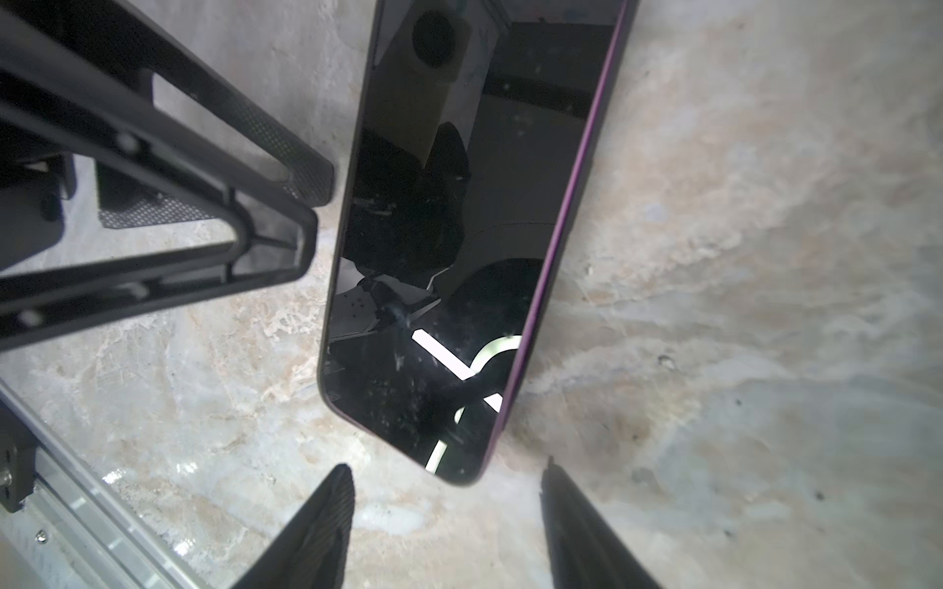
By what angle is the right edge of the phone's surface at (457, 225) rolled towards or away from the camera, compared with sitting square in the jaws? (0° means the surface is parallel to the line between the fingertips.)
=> 22 degrees towards
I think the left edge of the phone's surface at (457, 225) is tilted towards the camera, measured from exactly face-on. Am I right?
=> nope
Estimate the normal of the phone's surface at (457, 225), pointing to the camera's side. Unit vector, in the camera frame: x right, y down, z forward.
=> x=-0.30, y=0.12, z=-0.95
